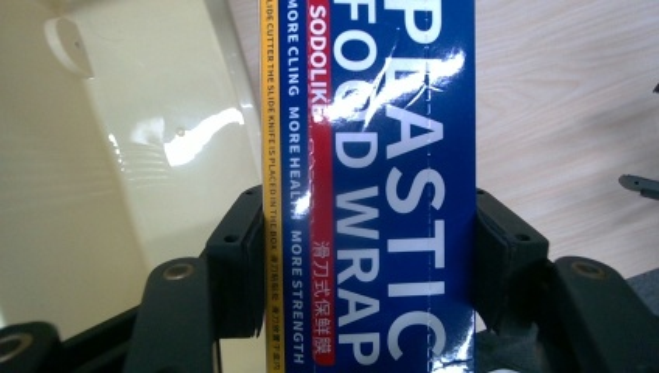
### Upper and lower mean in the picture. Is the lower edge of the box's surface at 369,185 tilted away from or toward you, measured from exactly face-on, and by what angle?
away by 1 degree

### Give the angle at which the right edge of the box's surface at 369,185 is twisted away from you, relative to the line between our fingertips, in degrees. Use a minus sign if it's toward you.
2

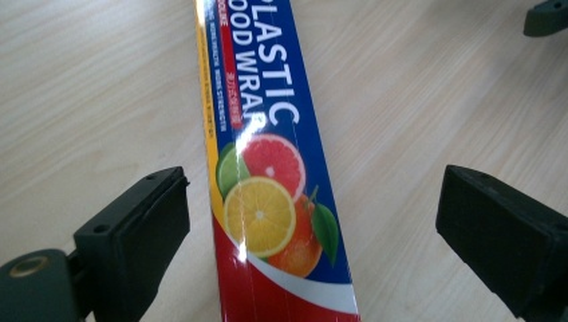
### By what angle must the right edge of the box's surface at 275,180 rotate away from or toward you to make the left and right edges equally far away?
turn it toward me by 9 degrees

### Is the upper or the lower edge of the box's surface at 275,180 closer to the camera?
lower

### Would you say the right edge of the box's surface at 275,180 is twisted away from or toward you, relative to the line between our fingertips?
away

